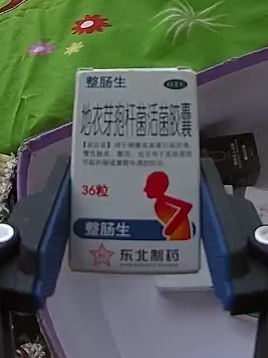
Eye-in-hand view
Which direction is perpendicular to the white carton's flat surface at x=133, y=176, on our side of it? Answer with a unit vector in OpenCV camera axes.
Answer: (-0.05, -0.09, -0.99)
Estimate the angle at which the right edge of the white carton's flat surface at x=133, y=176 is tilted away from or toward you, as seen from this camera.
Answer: 3 degrees toward.
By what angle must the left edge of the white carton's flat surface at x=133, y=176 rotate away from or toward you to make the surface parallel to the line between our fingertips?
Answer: Turn it 3 degrees toward me.
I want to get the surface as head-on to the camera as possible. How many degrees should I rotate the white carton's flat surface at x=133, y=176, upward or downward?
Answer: Turn it 6 degrees down.
